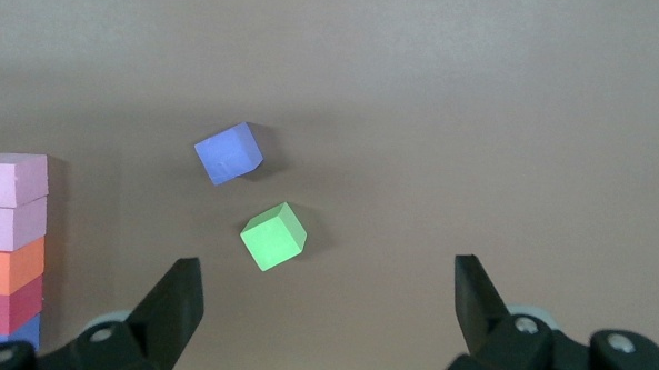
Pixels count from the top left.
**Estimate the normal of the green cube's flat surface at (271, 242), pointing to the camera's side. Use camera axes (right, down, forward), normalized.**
[-0.10, 0.27, -0.96]

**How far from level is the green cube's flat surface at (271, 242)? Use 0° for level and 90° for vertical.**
1 degree

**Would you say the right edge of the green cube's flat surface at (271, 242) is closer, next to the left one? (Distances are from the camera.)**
yep

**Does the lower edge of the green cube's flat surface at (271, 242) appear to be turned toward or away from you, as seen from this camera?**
away

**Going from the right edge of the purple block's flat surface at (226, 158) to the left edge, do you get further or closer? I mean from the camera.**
further

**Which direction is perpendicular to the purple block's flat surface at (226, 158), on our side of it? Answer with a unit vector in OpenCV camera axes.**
[-0.10, 0.28, -0.95]

